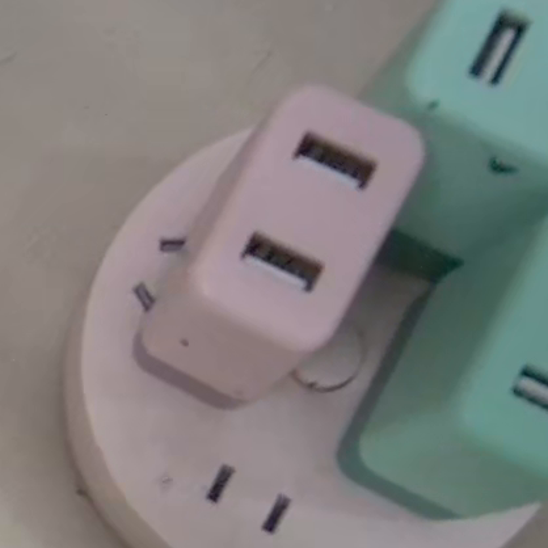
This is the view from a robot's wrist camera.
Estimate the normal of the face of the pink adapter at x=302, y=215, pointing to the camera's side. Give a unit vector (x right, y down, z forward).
[0.30, -0.32, -0.90]
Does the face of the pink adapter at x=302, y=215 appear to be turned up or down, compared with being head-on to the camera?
up
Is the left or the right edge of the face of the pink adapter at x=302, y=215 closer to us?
left
